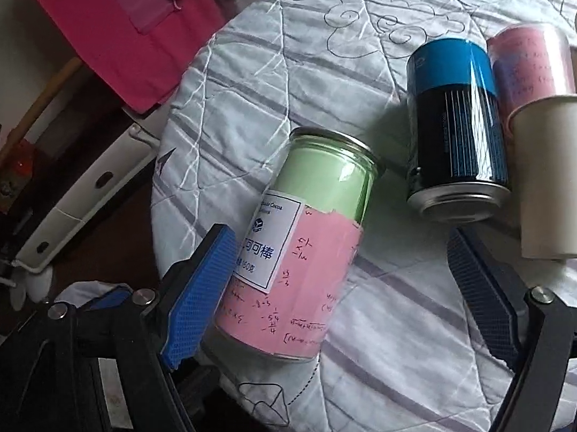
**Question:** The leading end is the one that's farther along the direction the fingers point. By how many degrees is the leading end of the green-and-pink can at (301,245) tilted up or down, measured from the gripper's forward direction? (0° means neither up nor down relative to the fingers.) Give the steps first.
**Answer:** Ends: upper (339,131); lower (264,358)
Axis, lower to upper (right, down, forward): [0.33, -0.94, 0.13]
Fingers: [0.14, -0.46, 0.88]
Result: 52 degrees up

